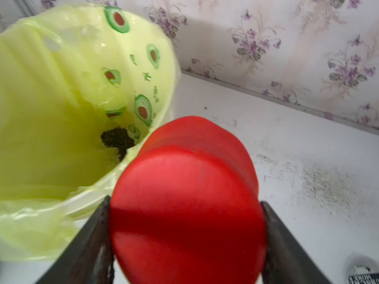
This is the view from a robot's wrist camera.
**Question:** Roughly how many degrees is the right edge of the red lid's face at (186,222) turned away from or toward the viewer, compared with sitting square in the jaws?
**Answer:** 8 deg toward the viewer

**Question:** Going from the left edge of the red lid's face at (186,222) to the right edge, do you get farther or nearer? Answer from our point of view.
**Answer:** nearer

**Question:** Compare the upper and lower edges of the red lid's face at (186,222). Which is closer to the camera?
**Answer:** the upper edge

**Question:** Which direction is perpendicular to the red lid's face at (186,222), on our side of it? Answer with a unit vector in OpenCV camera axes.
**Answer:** x=-0.13, y=0.31, z=-0.94

